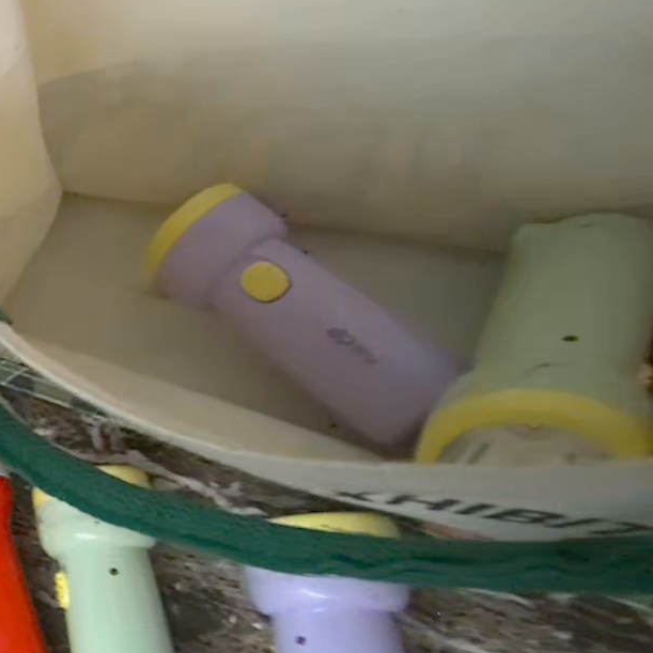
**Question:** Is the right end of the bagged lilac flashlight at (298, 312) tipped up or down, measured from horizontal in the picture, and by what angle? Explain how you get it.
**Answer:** Ends: right (445, 428); left (173, 213)
Result: 38 degrees down

